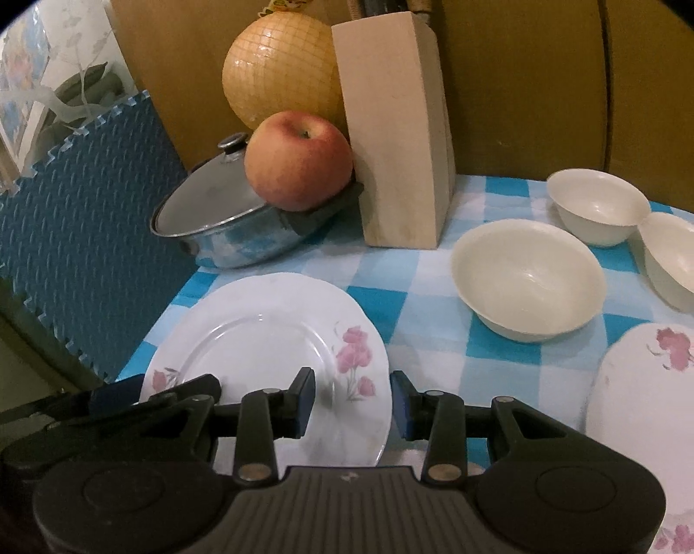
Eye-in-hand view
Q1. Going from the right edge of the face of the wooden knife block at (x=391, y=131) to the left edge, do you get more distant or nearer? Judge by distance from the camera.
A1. More distant.

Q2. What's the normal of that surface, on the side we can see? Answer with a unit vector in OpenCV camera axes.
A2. [-0.38, 0.51, -0.77]

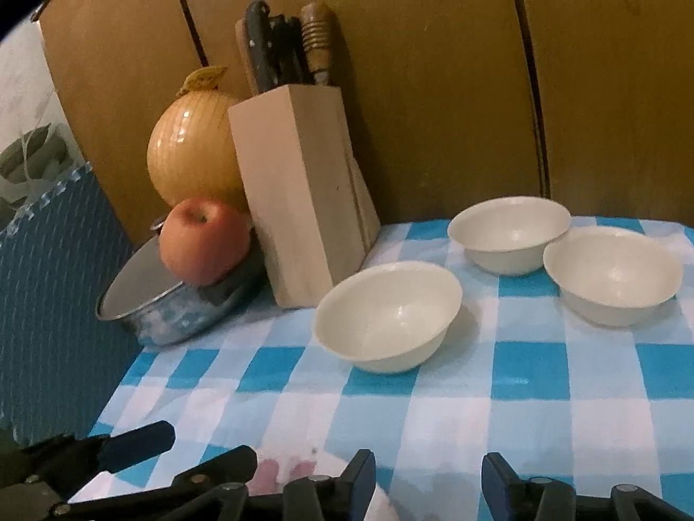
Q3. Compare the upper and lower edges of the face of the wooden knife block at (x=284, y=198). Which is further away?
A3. The lower edge.

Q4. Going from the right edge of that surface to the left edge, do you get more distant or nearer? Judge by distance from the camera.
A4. More distant.

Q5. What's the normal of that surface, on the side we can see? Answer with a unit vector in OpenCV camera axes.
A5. [-0.36, 0.35, -0.87]

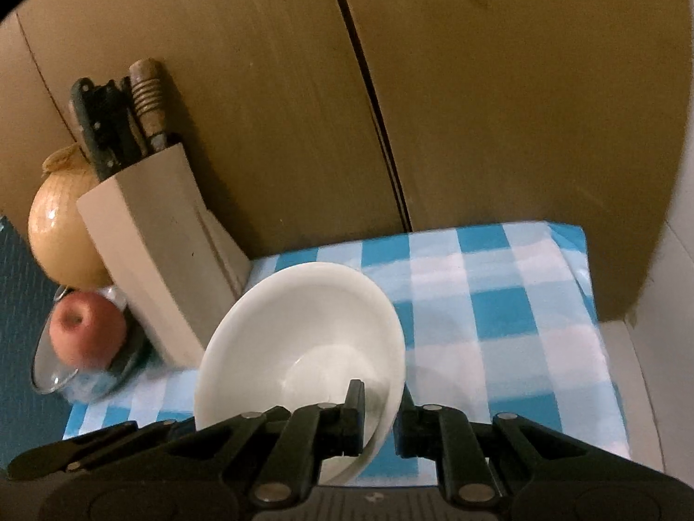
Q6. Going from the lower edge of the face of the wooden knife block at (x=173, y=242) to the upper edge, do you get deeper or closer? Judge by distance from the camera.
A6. Deeper.

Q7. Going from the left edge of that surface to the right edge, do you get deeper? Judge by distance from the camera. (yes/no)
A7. Yes.

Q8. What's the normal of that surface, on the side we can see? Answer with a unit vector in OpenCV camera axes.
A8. [0.95, -0.14, -0.26]

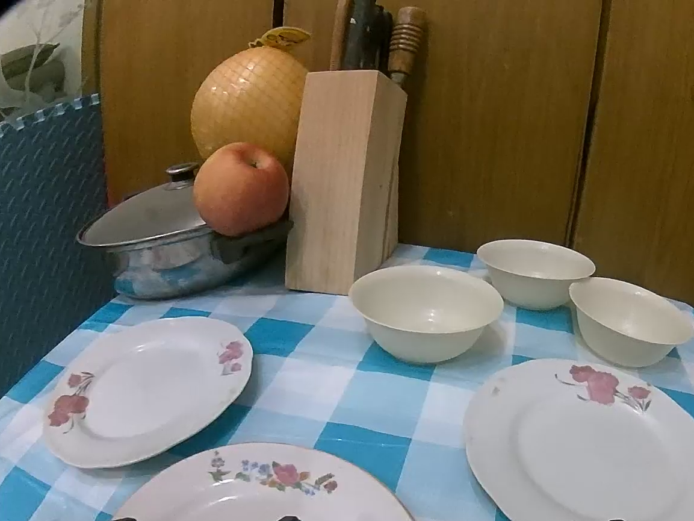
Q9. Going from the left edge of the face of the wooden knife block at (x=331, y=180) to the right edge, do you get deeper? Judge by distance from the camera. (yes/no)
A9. No.

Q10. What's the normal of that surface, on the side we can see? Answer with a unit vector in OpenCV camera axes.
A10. [-0.33, 0.14, -0.93]

